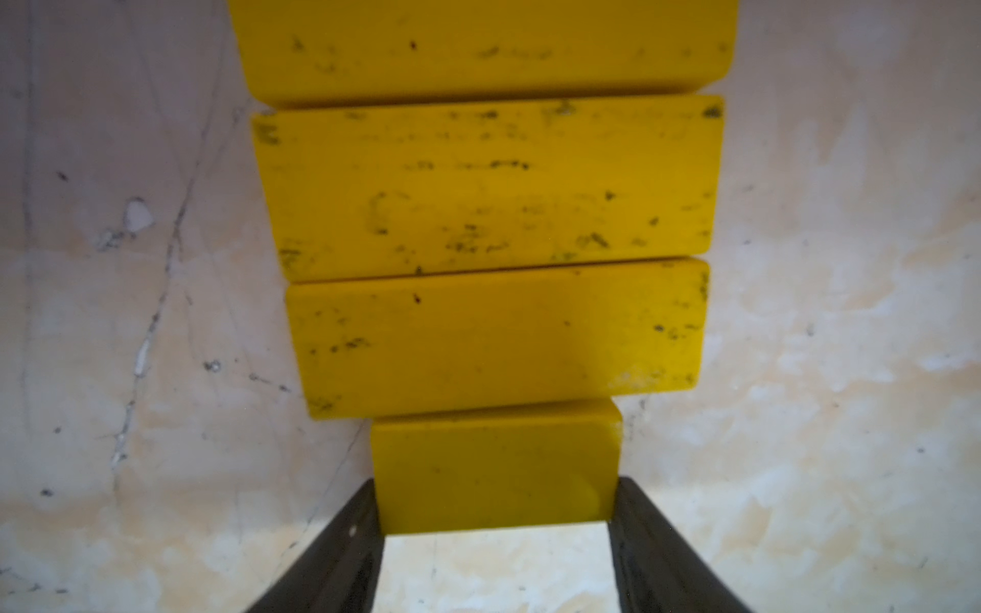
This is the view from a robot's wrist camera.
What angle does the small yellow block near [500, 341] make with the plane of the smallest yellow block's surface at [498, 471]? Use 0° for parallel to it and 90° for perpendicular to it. 0 deg
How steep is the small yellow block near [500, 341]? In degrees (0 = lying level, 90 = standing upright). 1 deg
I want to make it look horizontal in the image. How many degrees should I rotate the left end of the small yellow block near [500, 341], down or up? Turn it up by 6 deg
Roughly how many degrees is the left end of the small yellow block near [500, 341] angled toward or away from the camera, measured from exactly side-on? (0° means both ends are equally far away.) Toward the camera by 6 deg
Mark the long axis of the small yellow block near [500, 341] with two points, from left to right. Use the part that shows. [287, 363] and [715, 320]
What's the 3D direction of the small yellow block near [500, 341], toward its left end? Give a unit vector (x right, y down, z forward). (-0.99, 0.09, -0.05)
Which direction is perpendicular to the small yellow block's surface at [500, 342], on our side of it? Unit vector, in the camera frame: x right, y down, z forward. (0.07, 0.27, -0.96)
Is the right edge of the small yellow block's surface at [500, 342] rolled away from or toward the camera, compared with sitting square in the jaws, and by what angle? Away from the camera by 5 deg
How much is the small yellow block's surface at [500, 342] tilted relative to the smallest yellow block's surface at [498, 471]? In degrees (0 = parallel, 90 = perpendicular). 0 deg
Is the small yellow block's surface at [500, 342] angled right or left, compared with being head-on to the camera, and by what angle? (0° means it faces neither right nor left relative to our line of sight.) Right by 6 deg
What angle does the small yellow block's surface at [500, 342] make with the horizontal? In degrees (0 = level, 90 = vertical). 1 deg
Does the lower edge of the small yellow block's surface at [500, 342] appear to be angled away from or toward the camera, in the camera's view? Away from the camera
